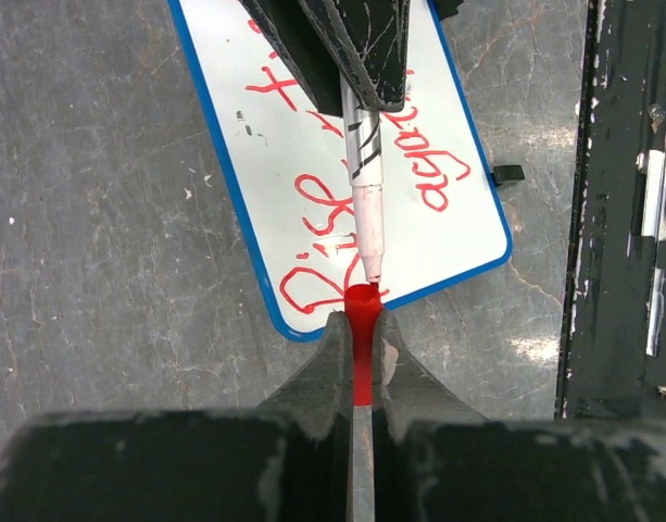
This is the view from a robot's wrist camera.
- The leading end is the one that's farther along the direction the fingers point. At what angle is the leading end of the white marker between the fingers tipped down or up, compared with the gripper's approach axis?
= 58° up
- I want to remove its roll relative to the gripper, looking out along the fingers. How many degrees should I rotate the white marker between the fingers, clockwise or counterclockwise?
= turn it 6° clockwise
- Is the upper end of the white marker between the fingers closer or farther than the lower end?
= closer
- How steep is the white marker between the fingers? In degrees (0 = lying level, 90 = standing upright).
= 16°
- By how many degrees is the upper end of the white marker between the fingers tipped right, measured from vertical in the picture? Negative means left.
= -5
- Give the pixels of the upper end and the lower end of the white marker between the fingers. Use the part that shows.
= [355, 76] and [374, 282]
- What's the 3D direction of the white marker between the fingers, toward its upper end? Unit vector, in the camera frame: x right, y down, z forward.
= [-0.11, -0.95, -0.30]
